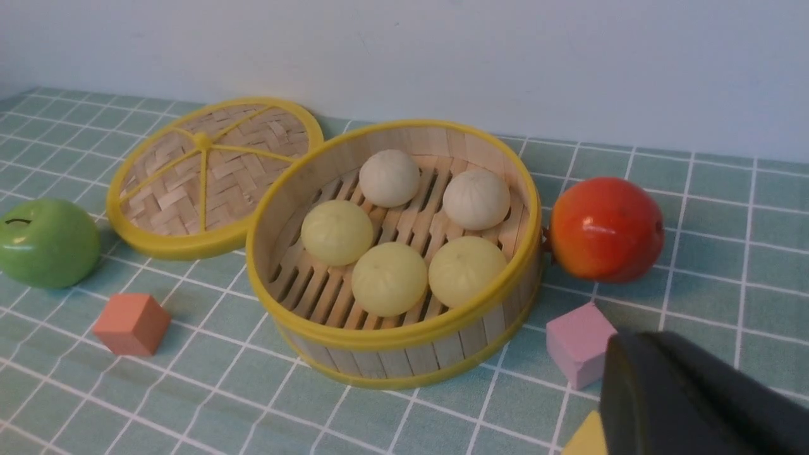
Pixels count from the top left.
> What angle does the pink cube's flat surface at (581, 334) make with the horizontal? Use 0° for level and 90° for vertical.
1 degree.
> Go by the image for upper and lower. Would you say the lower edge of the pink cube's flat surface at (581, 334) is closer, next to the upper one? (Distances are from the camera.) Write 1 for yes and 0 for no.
1
